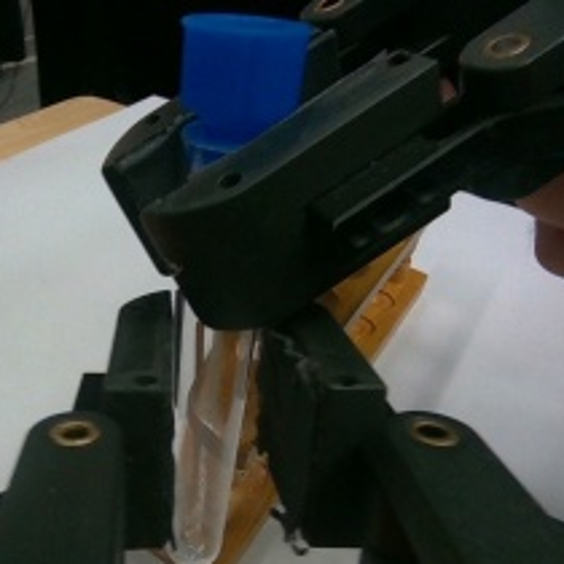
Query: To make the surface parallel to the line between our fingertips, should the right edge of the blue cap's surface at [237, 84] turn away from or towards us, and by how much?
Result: Turn it 11° away from us
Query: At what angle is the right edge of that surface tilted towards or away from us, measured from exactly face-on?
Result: 6° towards
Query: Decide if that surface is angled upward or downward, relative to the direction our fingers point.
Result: Down
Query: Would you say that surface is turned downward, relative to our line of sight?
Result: Yes
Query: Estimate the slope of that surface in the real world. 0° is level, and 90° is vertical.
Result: 90°
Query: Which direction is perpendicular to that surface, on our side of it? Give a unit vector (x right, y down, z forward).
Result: [-0.04, 0.57, -0.82]
